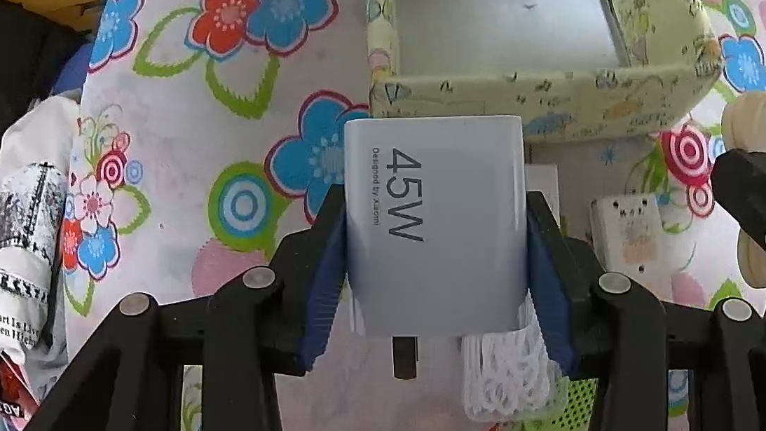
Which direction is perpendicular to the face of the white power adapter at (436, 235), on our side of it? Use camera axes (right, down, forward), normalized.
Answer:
(-0.16, 0.02, -0.99)
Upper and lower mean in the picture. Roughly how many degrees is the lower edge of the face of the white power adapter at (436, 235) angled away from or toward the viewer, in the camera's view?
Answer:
4° away from the viewer
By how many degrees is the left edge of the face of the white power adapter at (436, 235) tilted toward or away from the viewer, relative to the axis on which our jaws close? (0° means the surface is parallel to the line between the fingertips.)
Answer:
3° away from the viewer
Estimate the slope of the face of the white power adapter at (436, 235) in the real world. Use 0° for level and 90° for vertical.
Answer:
13°
